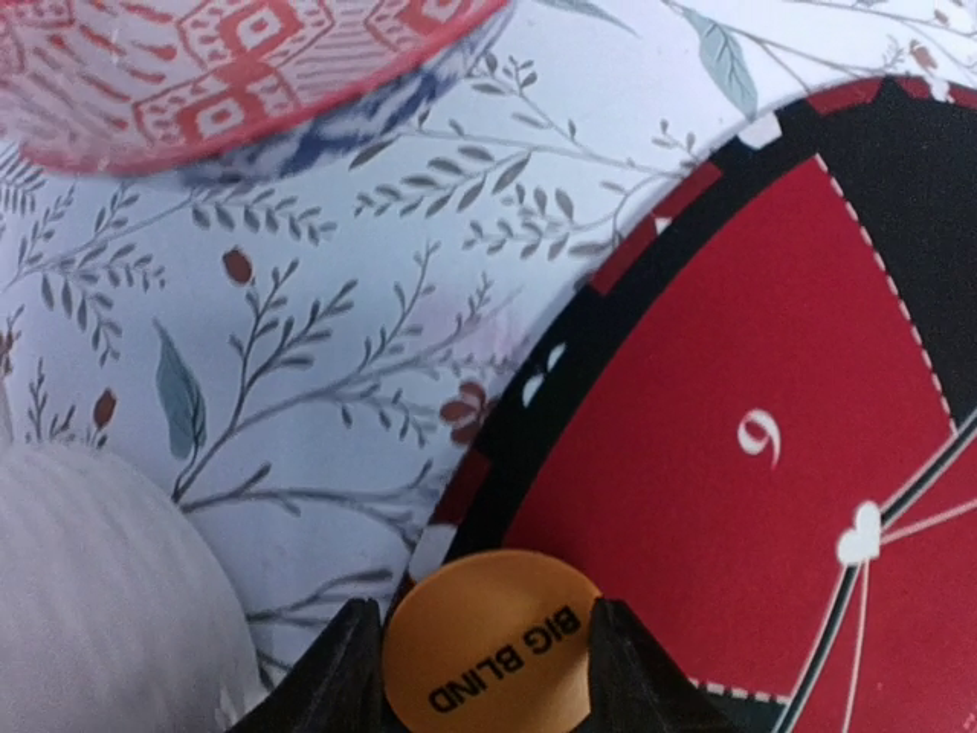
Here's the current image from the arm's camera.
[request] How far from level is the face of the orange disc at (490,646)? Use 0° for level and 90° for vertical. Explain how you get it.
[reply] Normal (right, down, forward): (0.04, -0.12, -0.99)
Up: (0.01, -0.09, -1.00)
Result: 3 degrees
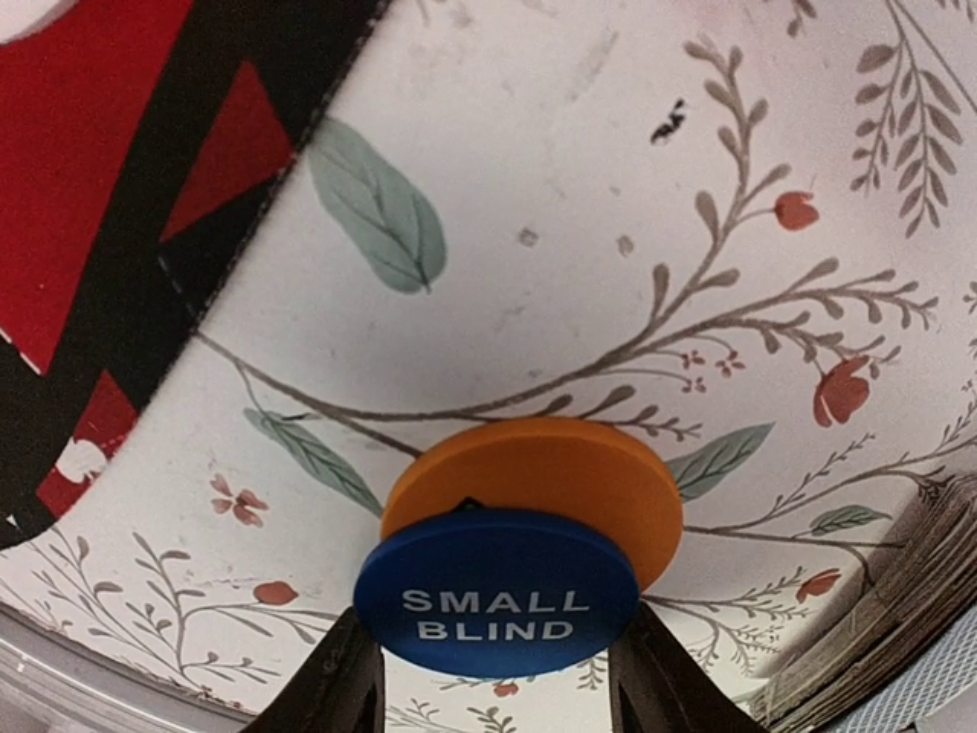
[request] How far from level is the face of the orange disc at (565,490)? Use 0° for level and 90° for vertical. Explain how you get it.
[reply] Normal (right, down, forward): (0.01, 0.44, -0.90)
Up: (0.02, 0.49, -0.87)
Result: 3 degrees
